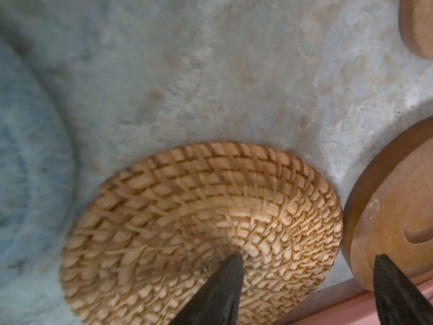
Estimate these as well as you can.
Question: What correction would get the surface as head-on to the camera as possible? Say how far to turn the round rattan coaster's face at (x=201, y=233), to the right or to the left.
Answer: Turn it to the right by 2 deg

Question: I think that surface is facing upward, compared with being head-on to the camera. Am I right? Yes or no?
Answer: No

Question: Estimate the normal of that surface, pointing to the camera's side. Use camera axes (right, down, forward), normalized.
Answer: [-0.02, 0.52, -0.85]

